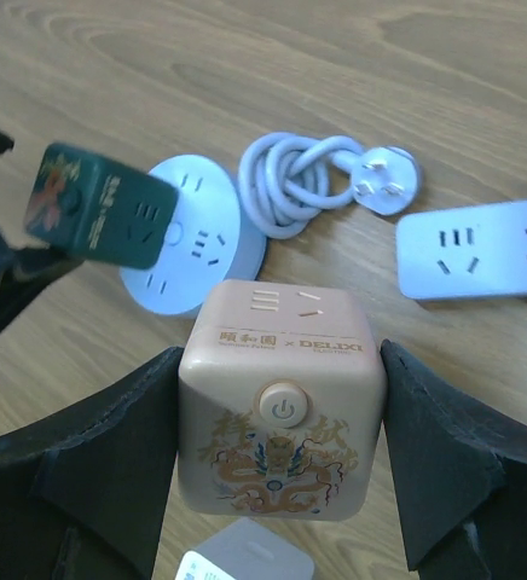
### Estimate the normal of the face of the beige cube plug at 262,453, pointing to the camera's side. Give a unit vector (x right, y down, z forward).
[-0.04, 0.38, -0.92]

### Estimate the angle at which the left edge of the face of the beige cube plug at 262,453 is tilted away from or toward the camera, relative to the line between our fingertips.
toward by 2 degrees

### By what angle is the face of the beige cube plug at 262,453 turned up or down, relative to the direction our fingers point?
up by 27 degrees

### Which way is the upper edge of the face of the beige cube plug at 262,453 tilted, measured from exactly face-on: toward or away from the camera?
toward

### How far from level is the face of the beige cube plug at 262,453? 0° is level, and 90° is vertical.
38 degrees

